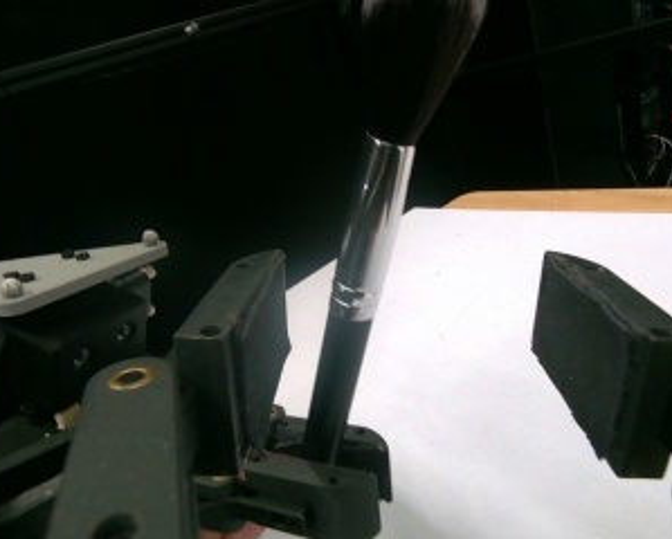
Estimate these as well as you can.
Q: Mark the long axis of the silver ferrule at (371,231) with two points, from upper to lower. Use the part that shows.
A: (393,142) and (350,319)
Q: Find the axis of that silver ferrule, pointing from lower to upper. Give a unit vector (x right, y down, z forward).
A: (0.20, -0.91, -0.37)
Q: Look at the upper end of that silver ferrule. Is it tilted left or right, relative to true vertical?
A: Right.
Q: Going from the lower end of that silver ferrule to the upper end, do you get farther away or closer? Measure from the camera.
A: Closer.
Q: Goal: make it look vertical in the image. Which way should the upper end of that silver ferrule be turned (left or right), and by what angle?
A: Turn it left by 14 degrees.
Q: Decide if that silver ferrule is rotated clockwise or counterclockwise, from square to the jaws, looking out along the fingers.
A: Clockwise.
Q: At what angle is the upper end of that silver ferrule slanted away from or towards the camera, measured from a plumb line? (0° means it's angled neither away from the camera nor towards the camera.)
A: Towards by 1 degree.
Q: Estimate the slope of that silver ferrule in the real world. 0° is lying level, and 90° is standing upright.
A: 57 degrees.
